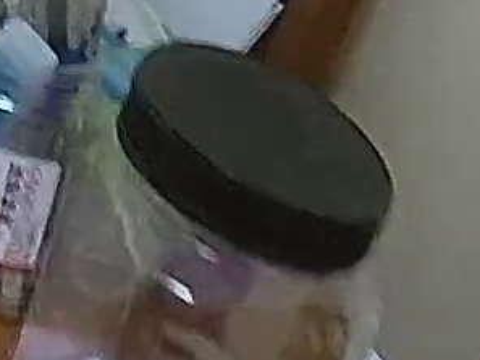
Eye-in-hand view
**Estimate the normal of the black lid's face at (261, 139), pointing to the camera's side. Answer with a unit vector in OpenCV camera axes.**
[0.40, -0.80, -0.45]

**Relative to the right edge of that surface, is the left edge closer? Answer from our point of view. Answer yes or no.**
Yes

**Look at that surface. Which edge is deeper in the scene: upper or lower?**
Upper

